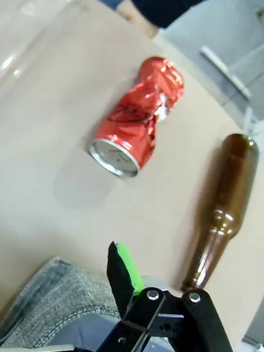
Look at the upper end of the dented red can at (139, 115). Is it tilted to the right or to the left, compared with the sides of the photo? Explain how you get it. Ends: upper (170, 61); lower (105, 169)
Result: to the right
